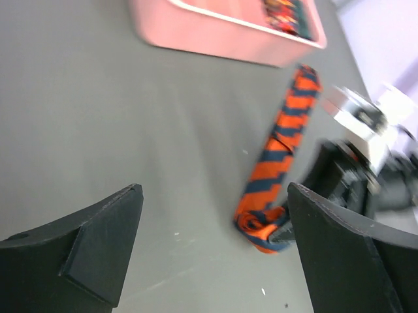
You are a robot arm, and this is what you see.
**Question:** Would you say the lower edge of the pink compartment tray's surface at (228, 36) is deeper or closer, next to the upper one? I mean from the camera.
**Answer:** deeper

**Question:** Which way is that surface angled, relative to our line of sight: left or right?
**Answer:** right

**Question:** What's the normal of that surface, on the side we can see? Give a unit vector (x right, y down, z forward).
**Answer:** x=0.18, y=0.98, z=-0.07

